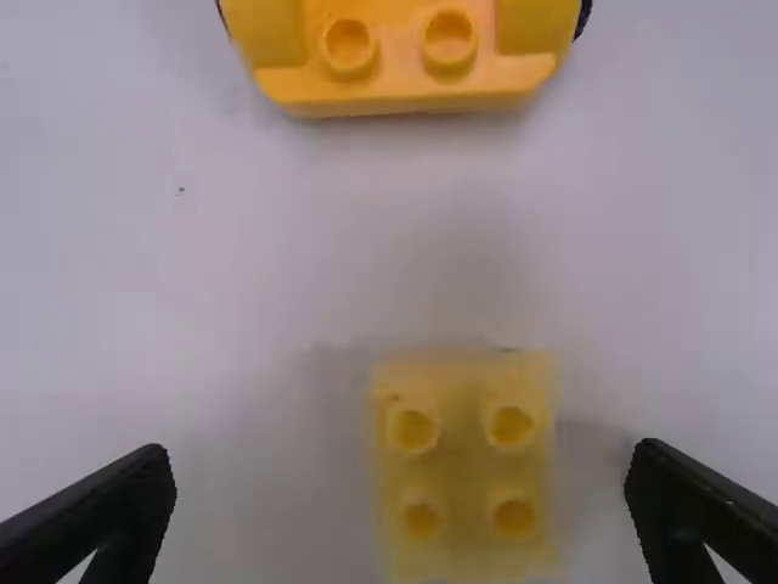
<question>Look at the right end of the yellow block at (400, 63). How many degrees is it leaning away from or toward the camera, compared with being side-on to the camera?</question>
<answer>6° toward</answer>
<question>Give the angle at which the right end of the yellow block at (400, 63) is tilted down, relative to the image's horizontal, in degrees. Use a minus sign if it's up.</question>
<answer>1</answer>
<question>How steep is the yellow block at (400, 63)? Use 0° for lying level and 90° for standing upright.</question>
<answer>2°</answer>
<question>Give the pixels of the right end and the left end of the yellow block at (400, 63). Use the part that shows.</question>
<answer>(571, 67) and (228, 59)</answer>
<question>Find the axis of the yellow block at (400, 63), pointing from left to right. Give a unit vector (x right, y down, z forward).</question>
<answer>x=0.99, y=0.06, z=-0.09</answer>
